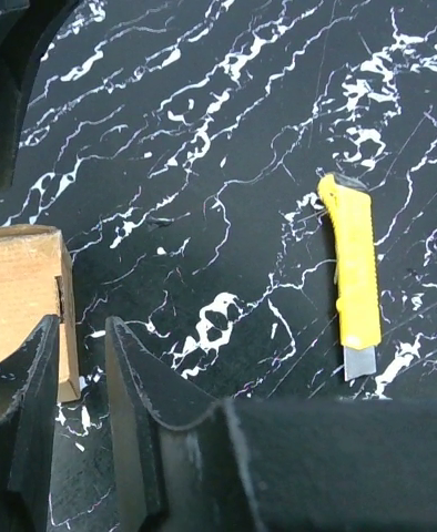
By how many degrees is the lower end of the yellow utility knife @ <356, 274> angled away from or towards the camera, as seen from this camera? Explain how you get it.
Ends: lower <365, 381>; upper <346, 170>
Axis, upper to lower (right, down, forward): (-0.04, 0.90, -0.44)
Result: 26 degrees towards the camera

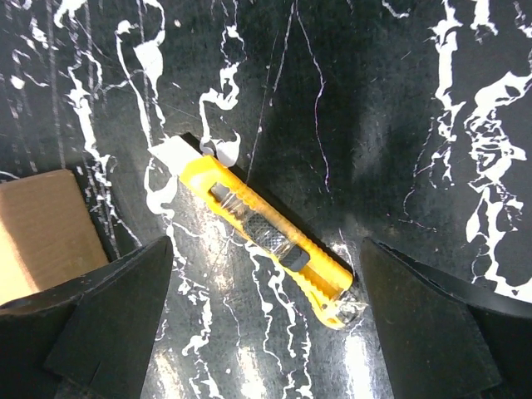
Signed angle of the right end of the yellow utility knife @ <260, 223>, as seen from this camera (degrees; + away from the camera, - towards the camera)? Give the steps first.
Ends: right <362, 311>; left <161, 137>
Axis, left to right (right, down, forward): (0.75, 0.66, 0.08)
Result: 8

